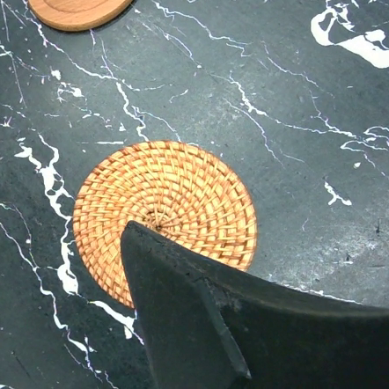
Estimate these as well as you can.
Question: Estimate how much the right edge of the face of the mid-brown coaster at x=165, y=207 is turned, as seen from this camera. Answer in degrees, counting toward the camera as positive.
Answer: 0

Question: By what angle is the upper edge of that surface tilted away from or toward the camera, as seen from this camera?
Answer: away by 4 degrees

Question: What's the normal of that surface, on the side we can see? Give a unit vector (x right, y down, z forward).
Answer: [0.06, -0.11, -0.99]

